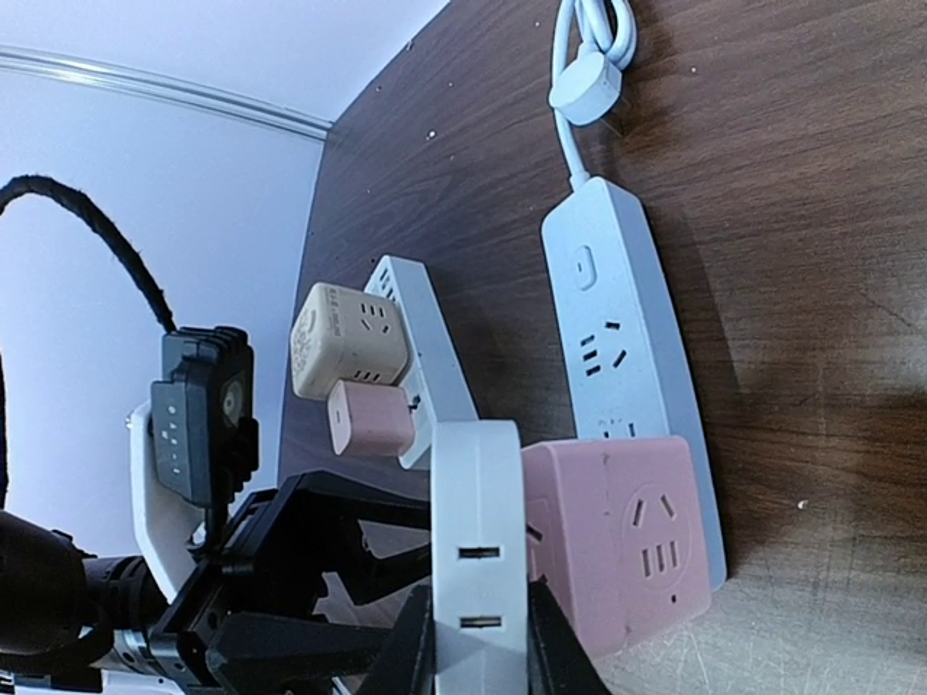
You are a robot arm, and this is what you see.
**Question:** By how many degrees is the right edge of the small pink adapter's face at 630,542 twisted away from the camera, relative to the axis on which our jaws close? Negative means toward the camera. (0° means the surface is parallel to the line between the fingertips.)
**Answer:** 32

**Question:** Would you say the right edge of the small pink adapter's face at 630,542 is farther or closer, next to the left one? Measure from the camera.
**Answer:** farther

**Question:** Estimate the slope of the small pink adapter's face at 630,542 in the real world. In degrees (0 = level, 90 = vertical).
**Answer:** 85°

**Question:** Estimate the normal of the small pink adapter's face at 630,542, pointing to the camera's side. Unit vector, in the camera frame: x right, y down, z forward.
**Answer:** [0.50, -0.35, -0.79]

